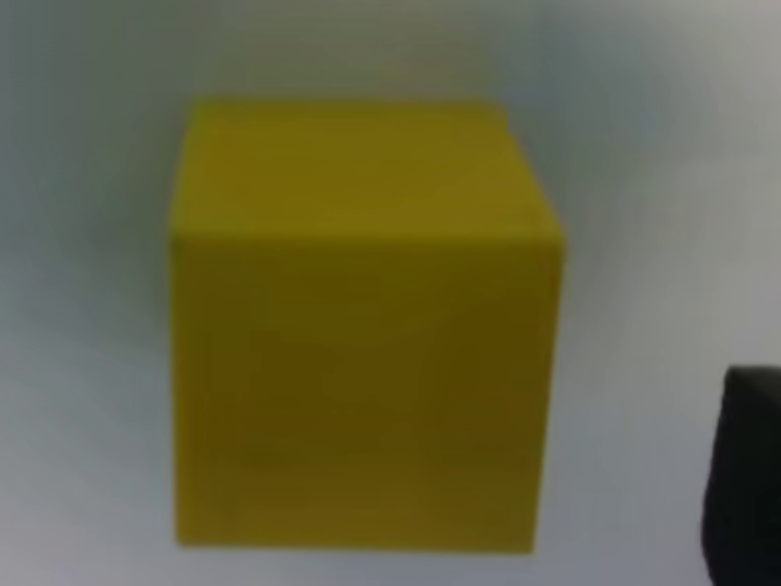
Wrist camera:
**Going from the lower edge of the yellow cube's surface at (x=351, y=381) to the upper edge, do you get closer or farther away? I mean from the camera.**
Closer

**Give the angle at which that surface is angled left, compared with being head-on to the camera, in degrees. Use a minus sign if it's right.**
-6

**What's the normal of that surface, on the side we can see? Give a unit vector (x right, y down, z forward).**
x=0.12, y=0.45, z=-0.88

